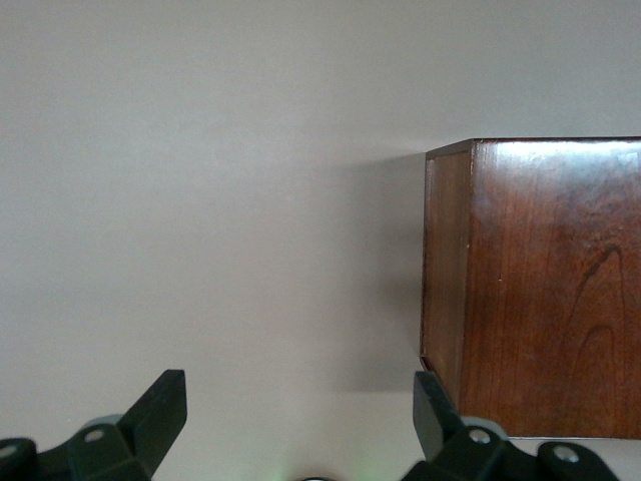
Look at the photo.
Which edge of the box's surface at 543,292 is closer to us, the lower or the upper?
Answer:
the upper edge
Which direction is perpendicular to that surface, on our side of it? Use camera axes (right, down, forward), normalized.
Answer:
x=-0.04, y=0.15, z=-0.99
